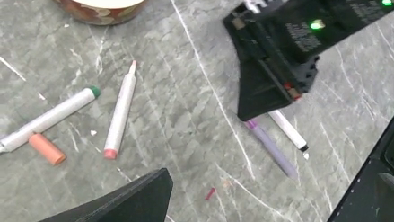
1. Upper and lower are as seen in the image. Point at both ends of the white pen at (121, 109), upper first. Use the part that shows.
(135, 60) and (108, 159)
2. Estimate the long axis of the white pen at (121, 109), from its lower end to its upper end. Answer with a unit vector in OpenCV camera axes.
x=0.15, y=-0.88, z=0.45
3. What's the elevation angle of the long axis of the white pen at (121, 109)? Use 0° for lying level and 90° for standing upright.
1°
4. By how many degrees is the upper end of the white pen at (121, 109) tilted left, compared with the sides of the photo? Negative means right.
-15
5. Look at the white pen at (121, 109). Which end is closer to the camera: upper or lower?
Lower
